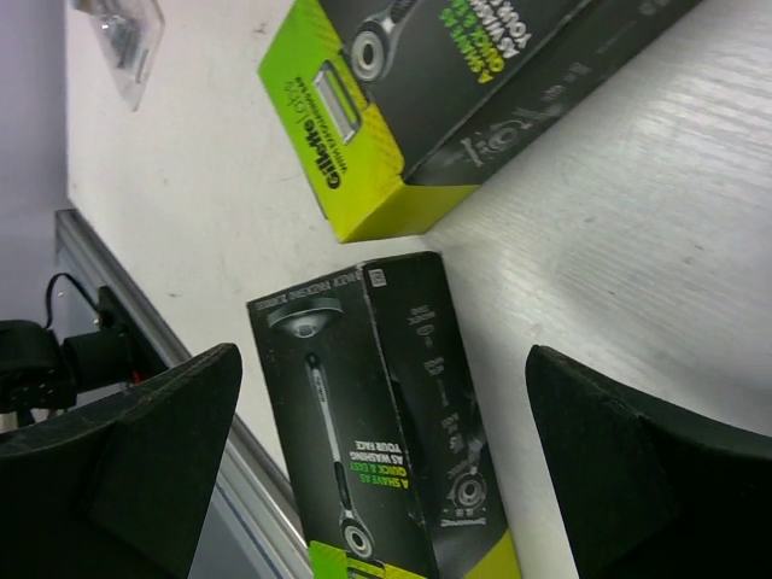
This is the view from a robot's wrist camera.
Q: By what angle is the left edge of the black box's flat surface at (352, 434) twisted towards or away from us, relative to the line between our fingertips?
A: Away by 43°
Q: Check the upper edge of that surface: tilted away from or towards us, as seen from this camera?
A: Towards
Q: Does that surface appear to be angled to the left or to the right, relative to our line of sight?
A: Left
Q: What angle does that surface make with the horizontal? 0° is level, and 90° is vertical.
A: 0°
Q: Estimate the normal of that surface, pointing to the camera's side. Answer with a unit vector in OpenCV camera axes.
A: x=-0.67, y=0.15, z=-0.73
